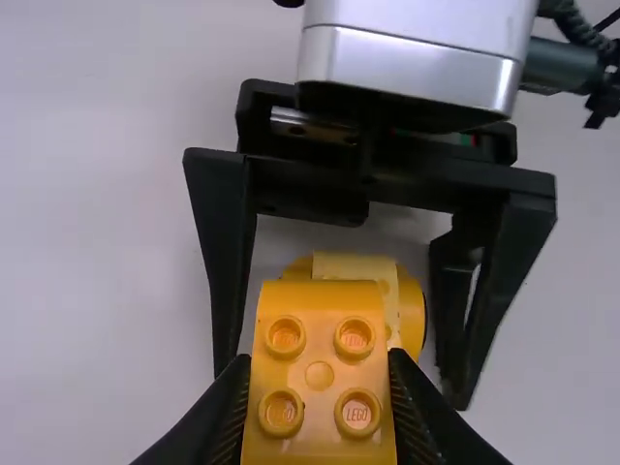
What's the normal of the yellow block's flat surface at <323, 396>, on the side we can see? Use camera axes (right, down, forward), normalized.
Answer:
[0.02, -0.52, -0.85]
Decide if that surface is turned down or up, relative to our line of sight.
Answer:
up
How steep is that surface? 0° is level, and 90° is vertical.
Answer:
2 deg
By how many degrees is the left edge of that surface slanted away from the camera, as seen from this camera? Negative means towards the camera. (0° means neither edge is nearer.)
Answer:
-3
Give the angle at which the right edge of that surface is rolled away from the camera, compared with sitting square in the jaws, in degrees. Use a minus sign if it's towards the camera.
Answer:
2
